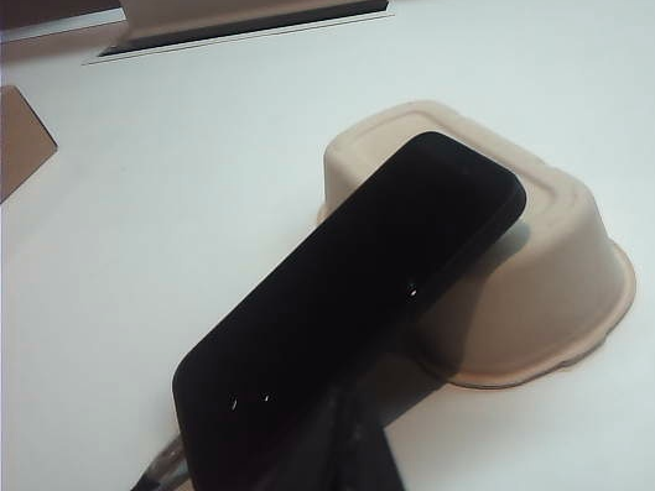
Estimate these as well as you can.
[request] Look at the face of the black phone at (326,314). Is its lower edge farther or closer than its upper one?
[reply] Closer
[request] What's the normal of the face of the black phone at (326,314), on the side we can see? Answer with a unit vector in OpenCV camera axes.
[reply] (-0.55, -0.55, -0.63)
